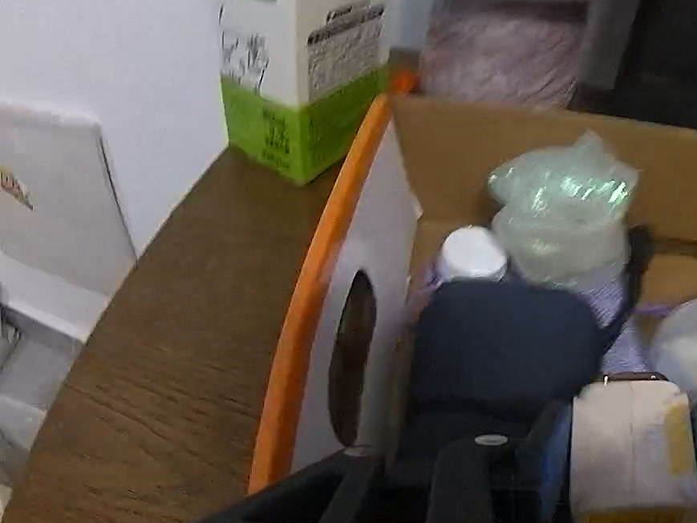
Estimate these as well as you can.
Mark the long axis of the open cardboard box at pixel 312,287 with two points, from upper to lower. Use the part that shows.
390,85 and 260,497
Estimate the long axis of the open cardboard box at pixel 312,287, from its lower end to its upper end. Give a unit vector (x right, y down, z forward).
(0.21, -0.69, 0.69)
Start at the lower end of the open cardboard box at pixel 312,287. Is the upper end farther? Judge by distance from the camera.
Yes.
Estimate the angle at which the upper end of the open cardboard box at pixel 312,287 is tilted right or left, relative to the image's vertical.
Right by 17°.
